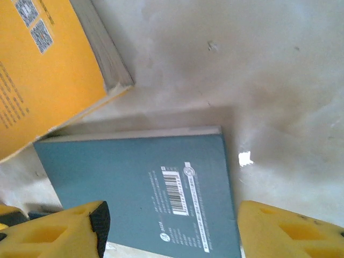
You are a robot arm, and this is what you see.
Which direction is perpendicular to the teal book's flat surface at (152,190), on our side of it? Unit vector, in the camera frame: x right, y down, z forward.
[-0.40, 0.40, -0.83]
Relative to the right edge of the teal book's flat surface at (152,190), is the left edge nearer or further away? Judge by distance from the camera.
further away
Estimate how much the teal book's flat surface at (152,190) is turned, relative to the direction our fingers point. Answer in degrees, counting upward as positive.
0
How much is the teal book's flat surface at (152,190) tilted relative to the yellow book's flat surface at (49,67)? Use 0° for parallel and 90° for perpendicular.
4°
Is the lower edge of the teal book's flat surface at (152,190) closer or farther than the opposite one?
farther
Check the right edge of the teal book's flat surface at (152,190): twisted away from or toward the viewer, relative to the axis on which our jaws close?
toward
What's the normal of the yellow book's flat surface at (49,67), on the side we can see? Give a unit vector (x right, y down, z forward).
[-0.43, 0.34, -0.84]
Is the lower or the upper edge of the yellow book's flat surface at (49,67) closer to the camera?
upper
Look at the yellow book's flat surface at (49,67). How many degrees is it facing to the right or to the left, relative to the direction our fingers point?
26° left
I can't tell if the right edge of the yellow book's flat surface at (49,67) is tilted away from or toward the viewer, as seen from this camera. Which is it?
toward
